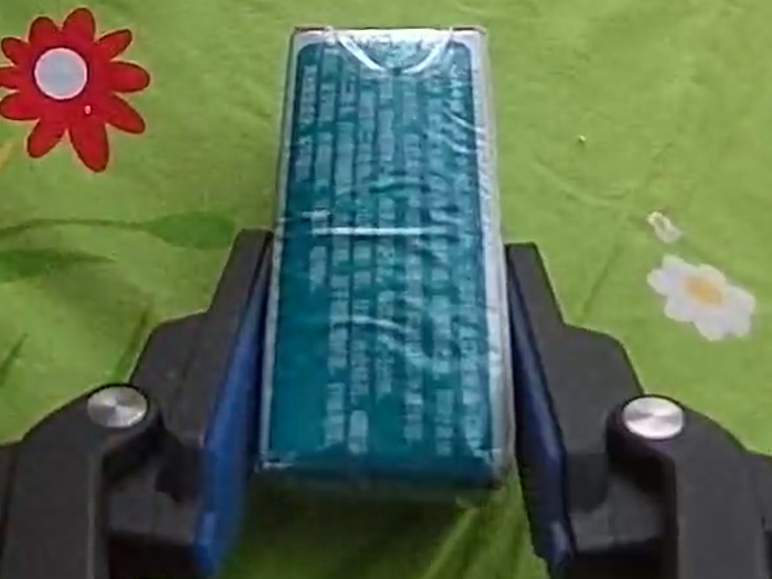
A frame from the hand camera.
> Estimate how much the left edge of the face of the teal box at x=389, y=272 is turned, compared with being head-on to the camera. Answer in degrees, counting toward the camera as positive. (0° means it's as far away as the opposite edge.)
0
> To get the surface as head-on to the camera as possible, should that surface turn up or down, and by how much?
Turn it 27° down
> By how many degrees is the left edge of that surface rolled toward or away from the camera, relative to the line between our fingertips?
0°
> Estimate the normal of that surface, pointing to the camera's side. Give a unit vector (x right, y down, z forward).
[-0.01, -0.43, -0.90]
